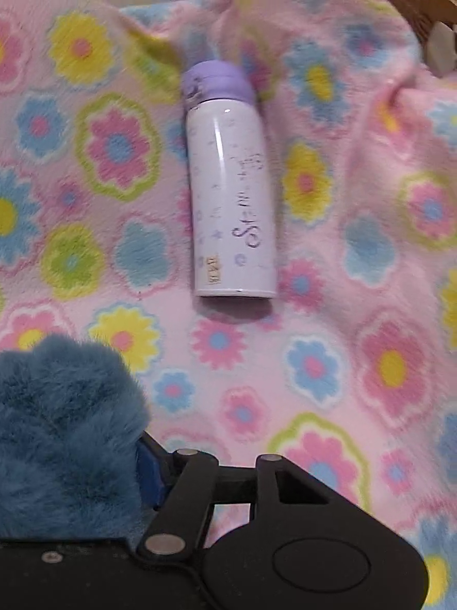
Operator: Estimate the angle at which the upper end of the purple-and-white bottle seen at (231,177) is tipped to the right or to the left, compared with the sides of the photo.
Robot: 5 degrees left
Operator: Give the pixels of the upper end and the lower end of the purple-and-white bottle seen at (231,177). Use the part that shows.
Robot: (214,60) and (235,297)
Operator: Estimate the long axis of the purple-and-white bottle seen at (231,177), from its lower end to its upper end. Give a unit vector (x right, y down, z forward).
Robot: [0.03, -1.00, 0.05]
